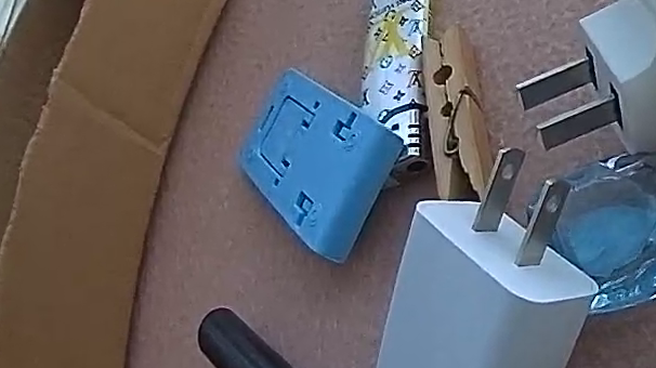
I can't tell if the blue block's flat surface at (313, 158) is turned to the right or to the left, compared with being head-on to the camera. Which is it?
Left
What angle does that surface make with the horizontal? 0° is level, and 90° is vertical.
11 degrees
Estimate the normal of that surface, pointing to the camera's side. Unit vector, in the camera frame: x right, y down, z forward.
[-0.78, -0.39, -0.50]
